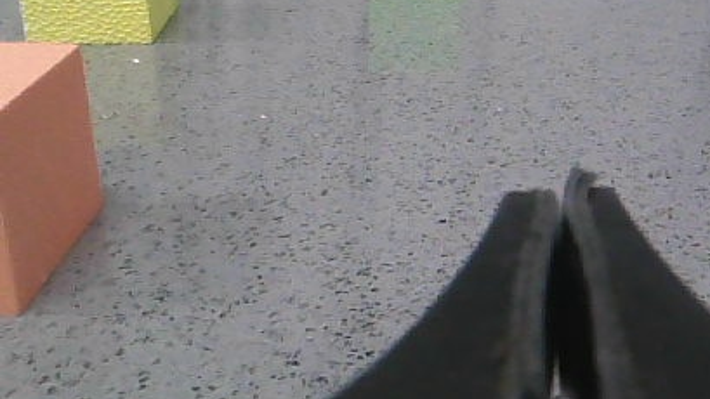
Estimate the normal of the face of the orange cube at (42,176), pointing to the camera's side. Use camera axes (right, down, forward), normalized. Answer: x=0.99, y=0.04, z=-0.12
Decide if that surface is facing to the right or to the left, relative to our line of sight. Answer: right
